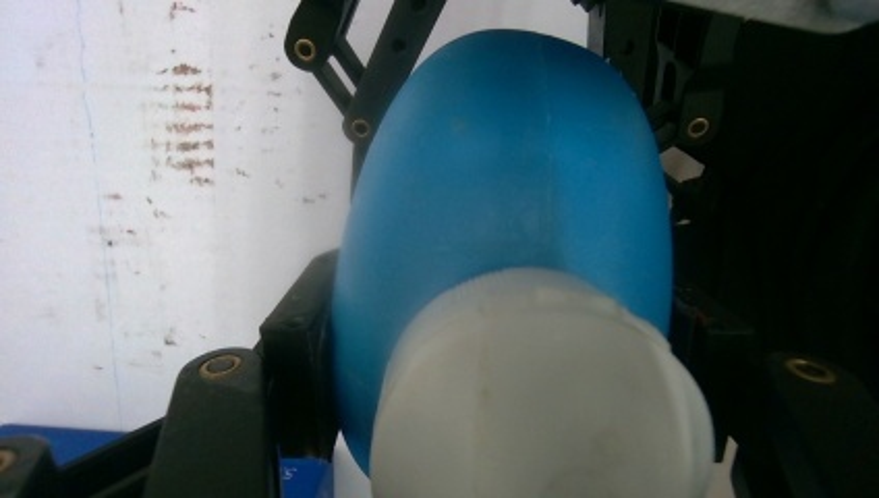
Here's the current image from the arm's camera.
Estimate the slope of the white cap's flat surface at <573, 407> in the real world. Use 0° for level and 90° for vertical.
22 deg

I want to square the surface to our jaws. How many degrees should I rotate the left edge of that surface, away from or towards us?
turn it 1 deg towards us

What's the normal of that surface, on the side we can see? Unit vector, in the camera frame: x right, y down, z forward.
(-0.03, -0.13, -0.99)

